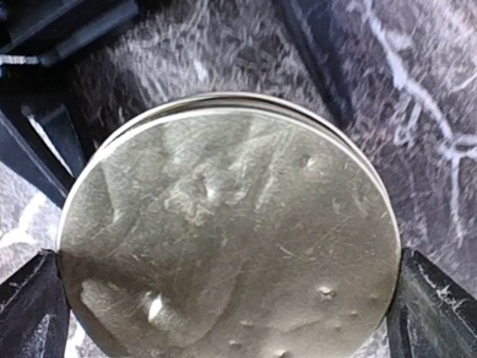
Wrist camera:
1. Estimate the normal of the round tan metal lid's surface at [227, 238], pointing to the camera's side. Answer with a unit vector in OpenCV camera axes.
[-0.02, 0.28, -0.96]
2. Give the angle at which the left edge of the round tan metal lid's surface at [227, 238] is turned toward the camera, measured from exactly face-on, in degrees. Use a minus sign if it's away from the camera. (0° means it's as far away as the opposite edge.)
-3
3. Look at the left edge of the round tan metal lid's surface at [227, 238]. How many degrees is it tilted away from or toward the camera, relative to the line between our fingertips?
away by 2°
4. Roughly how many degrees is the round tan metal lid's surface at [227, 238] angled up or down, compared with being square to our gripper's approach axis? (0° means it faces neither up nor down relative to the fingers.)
up by 25°
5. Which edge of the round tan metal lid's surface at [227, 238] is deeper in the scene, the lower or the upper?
lower
